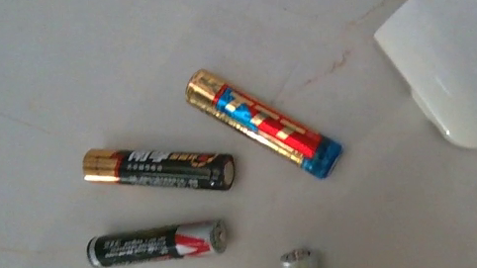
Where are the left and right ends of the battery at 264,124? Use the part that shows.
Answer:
189,82 and 335,164
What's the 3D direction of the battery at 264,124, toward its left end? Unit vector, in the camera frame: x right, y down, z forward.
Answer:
(-0.83, -0.47, 0.31)
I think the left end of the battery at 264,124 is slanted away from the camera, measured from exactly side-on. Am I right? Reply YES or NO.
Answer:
YES
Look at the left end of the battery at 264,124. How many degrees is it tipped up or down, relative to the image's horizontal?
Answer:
Up by 29 degrees.
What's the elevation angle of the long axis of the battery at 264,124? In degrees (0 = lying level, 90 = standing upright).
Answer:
1 degree.
